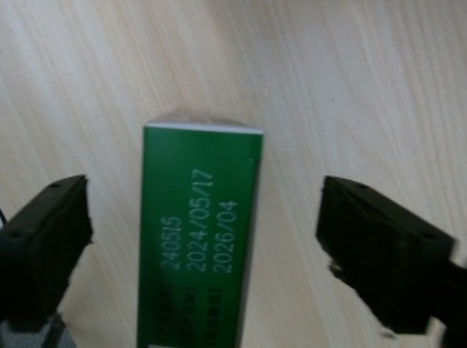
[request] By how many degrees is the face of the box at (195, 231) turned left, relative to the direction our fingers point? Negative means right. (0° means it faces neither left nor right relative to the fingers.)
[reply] 3
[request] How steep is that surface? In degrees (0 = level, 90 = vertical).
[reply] 3°.
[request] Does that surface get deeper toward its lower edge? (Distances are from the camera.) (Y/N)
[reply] Y
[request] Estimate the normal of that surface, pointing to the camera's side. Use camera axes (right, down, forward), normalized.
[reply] [0.13, 0.23, -0.97]
